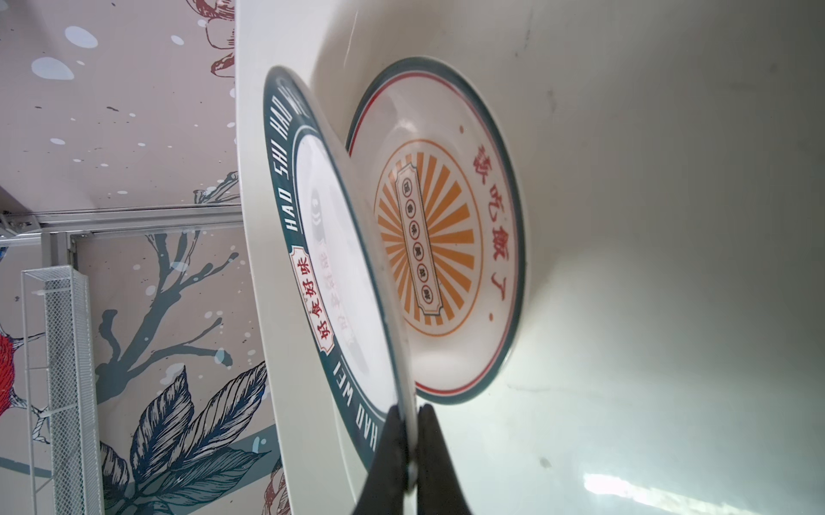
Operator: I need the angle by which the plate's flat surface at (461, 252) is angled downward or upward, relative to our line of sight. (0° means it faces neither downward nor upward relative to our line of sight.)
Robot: 13 deg downward
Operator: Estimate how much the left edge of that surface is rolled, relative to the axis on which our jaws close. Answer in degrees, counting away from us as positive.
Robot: 53
